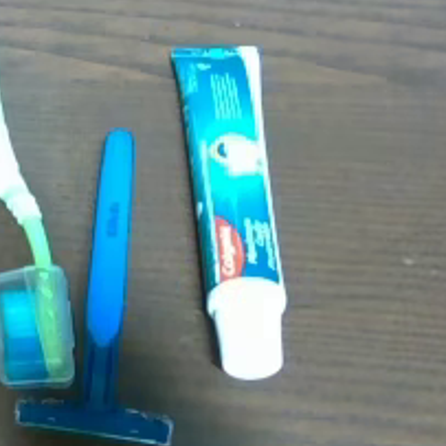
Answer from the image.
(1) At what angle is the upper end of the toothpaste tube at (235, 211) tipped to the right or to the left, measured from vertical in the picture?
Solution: to the left by 7°
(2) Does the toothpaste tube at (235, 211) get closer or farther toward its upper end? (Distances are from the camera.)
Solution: farther
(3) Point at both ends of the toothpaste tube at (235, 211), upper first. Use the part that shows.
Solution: (215, 40) and (254, 379)
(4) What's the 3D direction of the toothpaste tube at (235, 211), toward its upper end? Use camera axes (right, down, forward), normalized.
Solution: x=-0.08, y=-0.78, z=0.62
